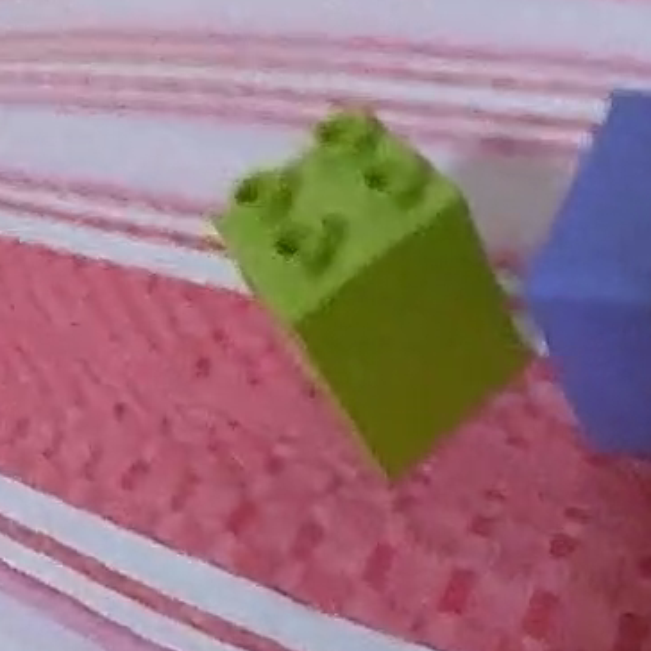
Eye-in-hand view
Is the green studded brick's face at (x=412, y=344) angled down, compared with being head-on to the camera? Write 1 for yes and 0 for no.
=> 1
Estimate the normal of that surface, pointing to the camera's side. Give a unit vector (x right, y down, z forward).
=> (0.37, 0.52, -0.77)
